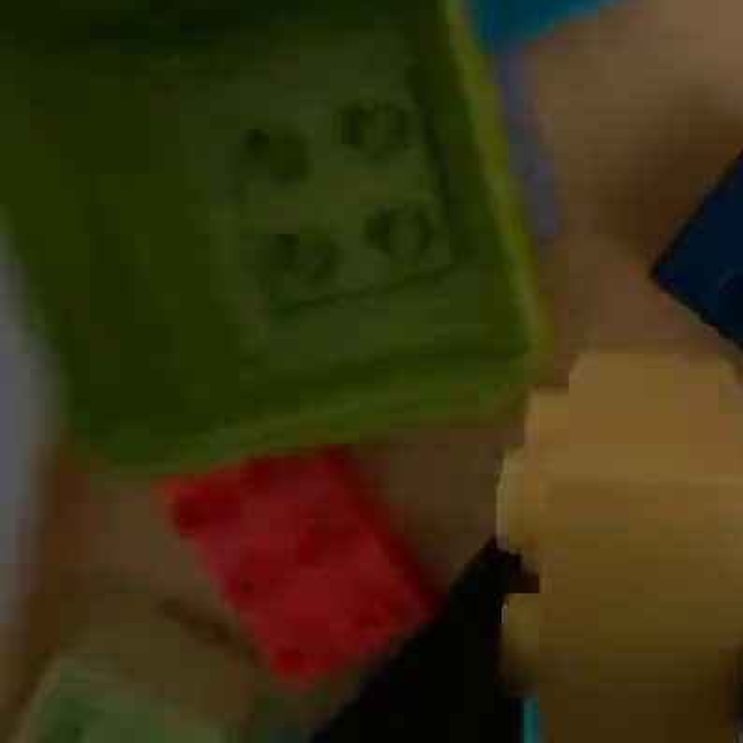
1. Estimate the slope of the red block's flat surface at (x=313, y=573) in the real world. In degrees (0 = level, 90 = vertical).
2°
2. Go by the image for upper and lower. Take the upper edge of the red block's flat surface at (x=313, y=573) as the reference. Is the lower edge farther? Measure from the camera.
Yes
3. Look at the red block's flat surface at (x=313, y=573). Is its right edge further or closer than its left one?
Closer
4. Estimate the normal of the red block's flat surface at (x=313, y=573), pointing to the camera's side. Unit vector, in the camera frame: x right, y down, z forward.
[-0.36, 0.19, -0.91]
